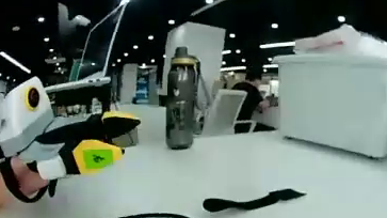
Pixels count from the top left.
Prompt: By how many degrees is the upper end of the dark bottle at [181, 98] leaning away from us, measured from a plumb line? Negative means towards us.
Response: 5

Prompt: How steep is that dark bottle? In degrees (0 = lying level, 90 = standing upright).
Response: 85°

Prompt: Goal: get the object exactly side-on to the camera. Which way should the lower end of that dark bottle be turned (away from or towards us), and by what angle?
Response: turn it away from us by 4°

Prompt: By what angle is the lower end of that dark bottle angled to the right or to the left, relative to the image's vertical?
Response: left by 2°

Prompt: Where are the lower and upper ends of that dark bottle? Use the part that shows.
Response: [181, 149] and [184, 47]

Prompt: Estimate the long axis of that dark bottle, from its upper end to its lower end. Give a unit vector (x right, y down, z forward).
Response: [0.00, 1.00, -0.02]

